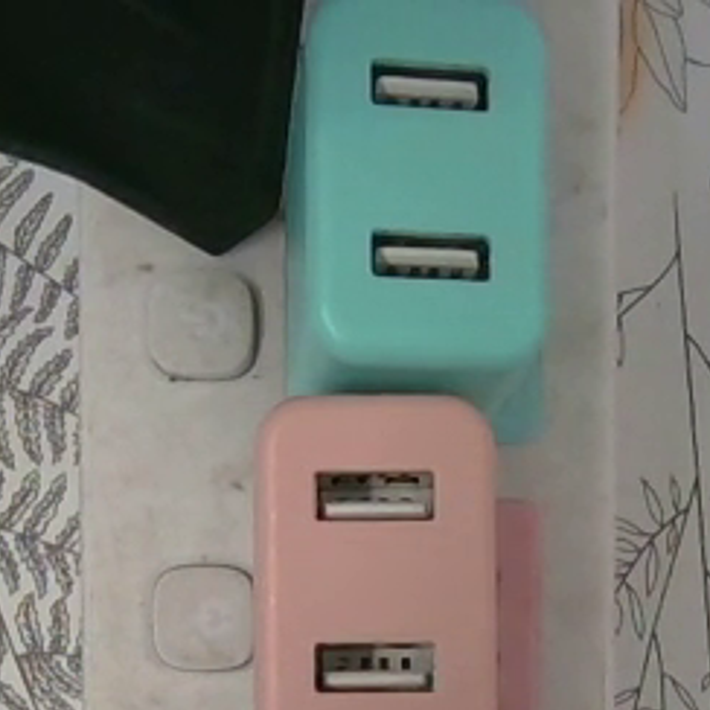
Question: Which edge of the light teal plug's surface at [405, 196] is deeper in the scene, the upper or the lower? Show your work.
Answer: Normal (right, down, forward): (0.04, -0.27, -0.96)
Result: Upper

